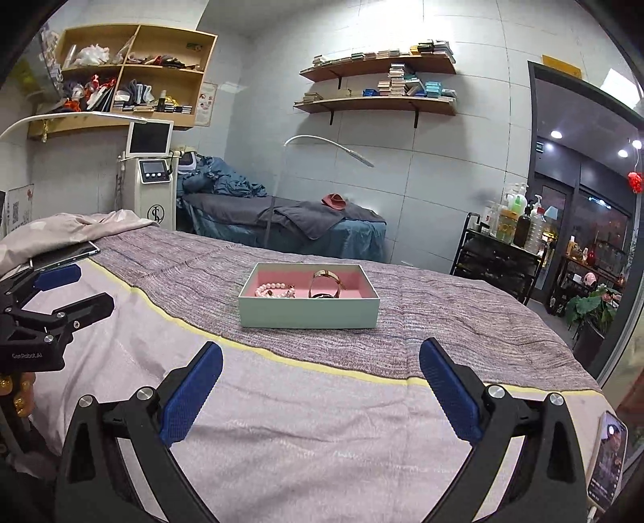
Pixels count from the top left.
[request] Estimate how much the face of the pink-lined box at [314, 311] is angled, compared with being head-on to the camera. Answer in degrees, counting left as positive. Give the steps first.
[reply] Normal (right, down, forward): x=0.06, y=0.30, z=-0.95
Result: -2
